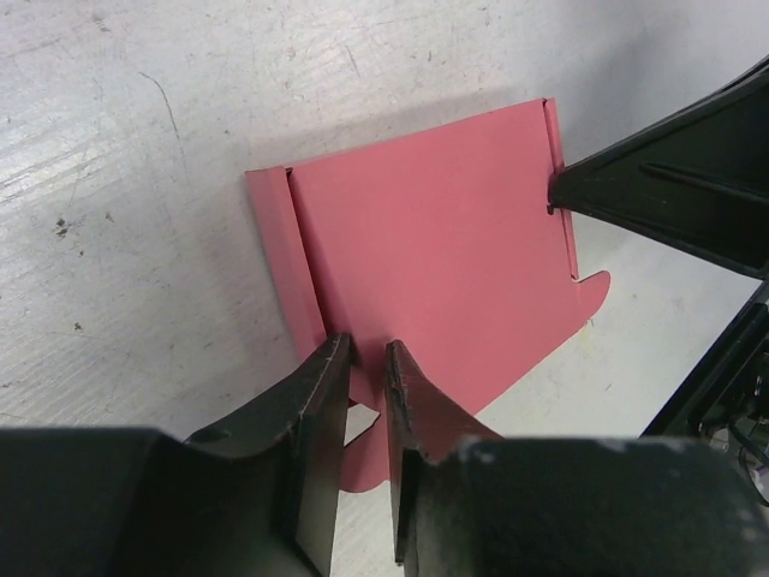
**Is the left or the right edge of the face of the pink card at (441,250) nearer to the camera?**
left

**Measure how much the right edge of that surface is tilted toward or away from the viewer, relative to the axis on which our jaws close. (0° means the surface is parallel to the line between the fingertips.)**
36° away

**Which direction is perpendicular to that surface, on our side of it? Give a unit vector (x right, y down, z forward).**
(0.58, 0.05, -0.81)

